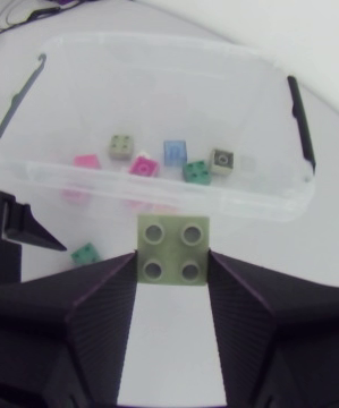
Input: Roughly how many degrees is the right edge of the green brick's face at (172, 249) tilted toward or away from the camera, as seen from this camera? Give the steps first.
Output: Normal (right, down, forward): x=-0.05, y=-0.08, z=-1.00
Result: 2° toward
